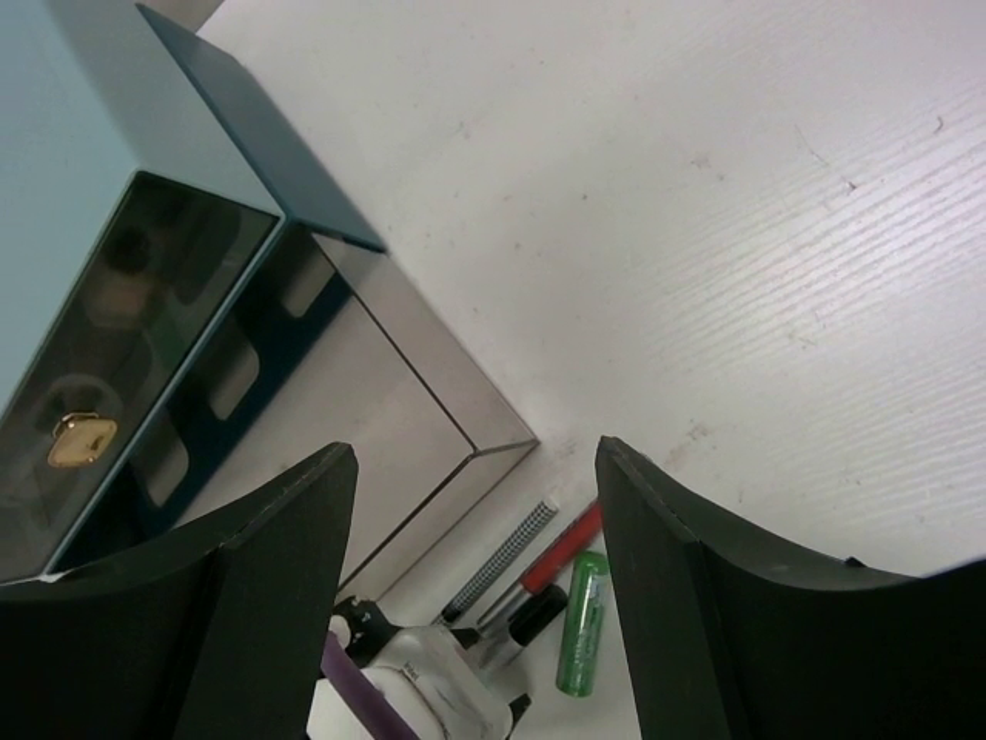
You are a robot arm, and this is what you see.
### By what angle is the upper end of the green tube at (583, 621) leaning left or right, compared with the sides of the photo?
8 deg right.

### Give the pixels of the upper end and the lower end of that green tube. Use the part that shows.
(593, 551) and (572, 696)

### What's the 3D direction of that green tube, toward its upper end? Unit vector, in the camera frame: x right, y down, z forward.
(0.13, -0.99, -0.04)

